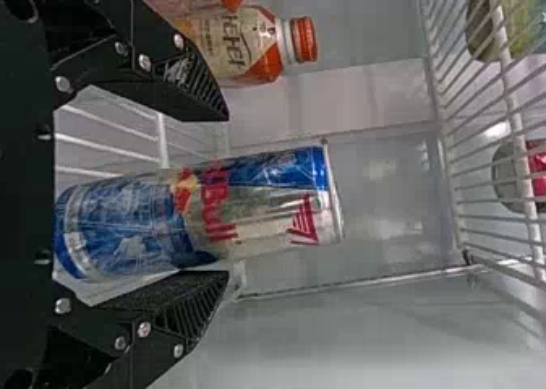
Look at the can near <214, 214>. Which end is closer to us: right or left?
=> the right end
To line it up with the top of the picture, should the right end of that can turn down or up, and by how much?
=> turn it down by 12°
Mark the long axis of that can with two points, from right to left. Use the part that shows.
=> <337, 188> and <54, 246>
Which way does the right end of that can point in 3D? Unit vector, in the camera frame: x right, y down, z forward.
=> x=0.96, y=-0.20, z=-0.20
